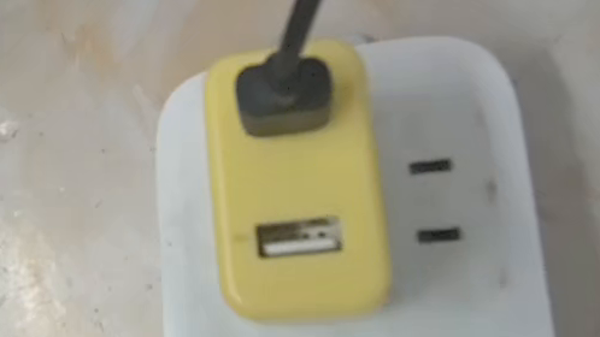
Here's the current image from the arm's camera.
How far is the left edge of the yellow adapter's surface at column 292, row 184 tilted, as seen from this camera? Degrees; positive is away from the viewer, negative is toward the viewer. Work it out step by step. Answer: Normal (right, down, forward): [-0.03, -0.06, -1.00]
Result: 2
